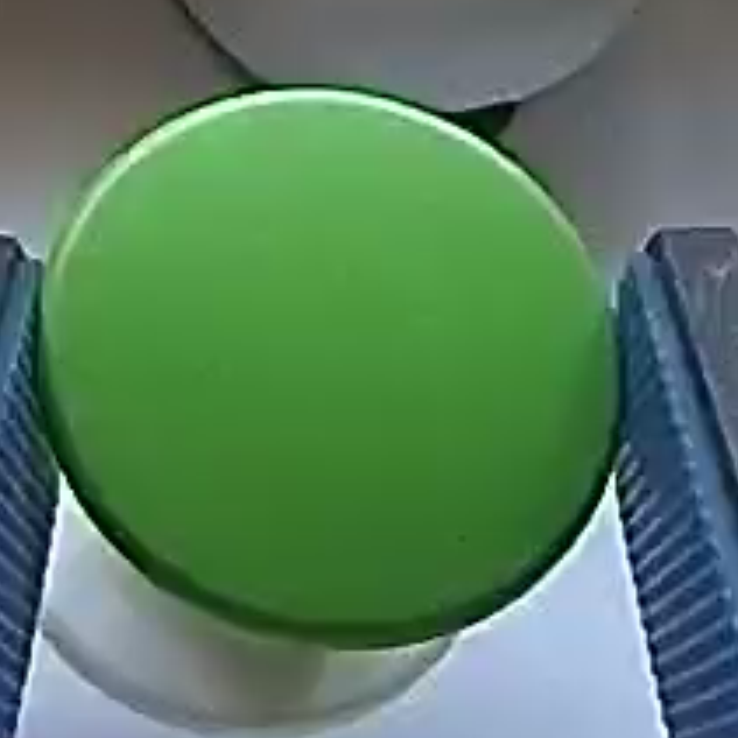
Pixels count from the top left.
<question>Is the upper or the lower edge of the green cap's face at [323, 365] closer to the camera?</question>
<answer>the lower edge</answer>
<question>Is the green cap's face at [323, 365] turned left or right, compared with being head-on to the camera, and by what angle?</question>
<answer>right by 8 deg</answer>
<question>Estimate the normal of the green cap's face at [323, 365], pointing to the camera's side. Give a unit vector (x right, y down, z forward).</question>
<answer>x=0.14, y=-0.36, z=-0.92</answer>
